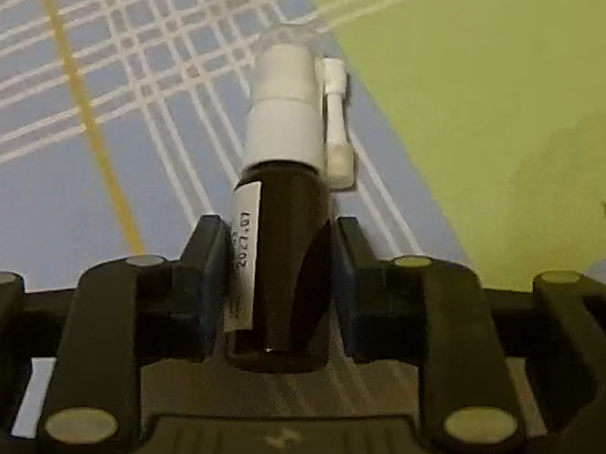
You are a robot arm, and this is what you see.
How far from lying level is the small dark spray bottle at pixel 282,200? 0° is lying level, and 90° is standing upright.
19°
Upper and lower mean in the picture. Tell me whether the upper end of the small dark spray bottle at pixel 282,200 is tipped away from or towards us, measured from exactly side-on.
Away
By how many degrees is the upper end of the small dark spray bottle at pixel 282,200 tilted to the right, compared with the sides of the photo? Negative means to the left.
1
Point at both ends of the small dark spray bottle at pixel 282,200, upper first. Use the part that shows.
285,28 and 278,371
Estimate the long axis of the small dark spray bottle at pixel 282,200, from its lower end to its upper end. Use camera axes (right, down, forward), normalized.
[-0.01, -0.82, 0.58]
